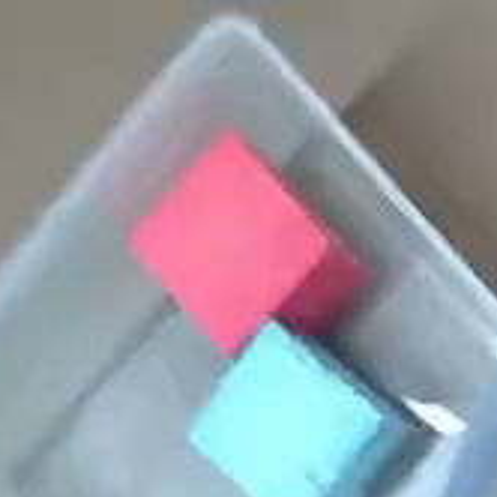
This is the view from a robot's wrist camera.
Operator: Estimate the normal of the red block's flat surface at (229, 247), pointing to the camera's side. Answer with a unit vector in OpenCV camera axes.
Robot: [-0.36, -0.18, -0.92]
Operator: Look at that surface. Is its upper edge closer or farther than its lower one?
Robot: farther
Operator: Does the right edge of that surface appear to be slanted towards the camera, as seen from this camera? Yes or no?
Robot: yes
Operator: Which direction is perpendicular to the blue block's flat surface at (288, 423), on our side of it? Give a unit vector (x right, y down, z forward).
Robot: [-0.31, -0.20, -0.93]
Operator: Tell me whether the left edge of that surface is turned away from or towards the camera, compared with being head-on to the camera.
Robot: away
